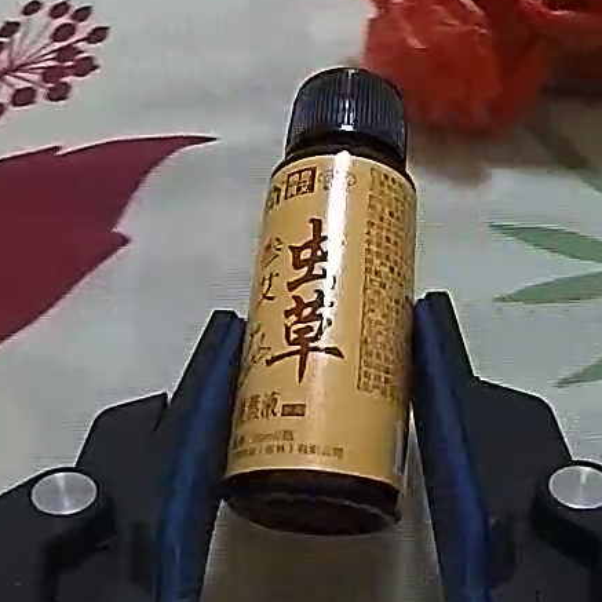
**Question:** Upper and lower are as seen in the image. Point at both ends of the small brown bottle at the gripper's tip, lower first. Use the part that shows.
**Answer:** (314, 533) and (346, 67)

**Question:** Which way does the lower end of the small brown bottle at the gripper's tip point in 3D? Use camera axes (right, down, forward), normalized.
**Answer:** (-0.08, 0.86, -0.50)

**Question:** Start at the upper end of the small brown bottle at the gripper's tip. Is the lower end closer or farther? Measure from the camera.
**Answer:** Closer

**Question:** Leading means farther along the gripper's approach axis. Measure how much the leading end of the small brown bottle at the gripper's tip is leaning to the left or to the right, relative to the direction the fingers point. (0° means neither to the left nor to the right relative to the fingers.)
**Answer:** 5 deg to the right

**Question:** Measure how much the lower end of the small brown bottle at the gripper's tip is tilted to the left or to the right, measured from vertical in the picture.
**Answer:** 4 deg to the left

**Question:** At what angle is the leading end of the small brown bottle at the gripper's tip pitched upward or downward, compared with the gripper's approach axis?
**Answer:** 33 deg upward

